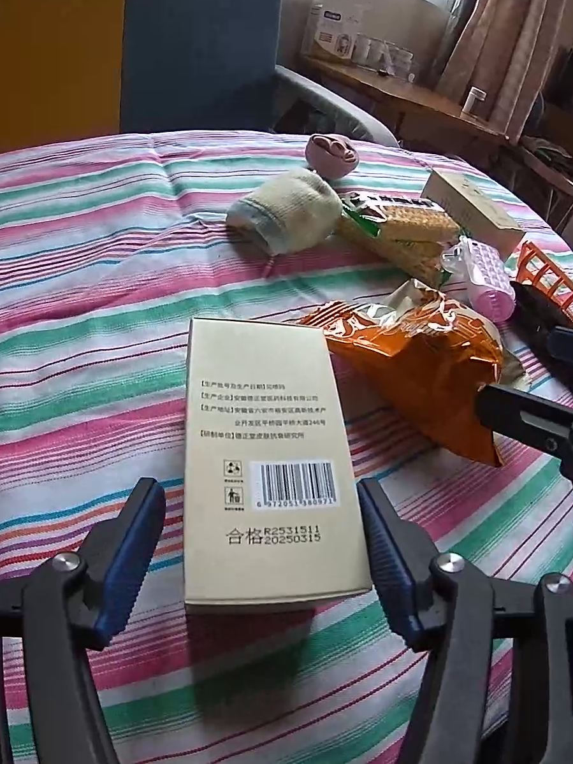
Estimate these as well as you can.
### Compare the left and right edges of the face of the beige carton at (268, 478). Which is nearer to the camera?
left

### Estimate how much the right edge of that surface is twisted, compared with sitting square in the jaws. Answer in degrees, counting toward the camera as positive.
-8

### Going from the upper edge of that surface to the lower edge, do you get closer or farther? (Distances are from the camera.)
closer

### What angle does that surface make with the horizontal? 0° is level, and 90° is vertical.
2 degrees

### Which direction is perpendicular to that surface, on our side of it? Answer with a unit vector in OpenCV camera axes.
x=0.22, y=-0.60, z=-0.77

